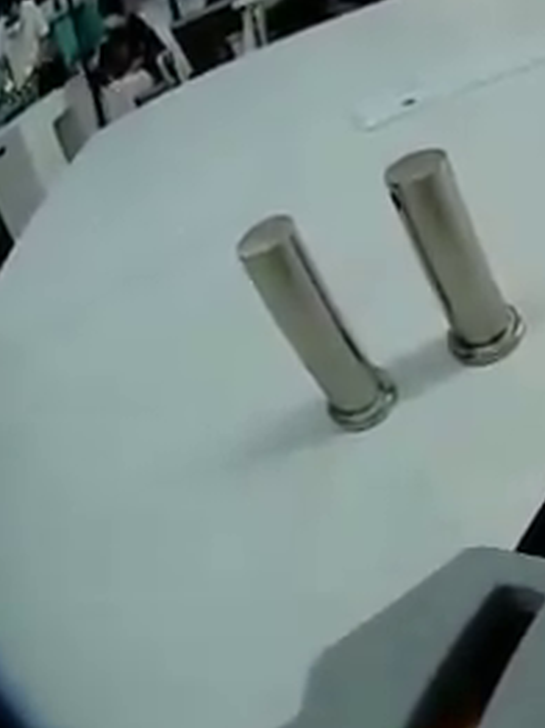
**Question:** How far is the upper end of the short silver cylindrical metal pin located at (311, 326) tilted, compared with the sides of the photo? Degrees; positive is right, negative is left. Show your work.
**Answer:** Ends: upper (257, 224); lower (375, 422)
Result: -31

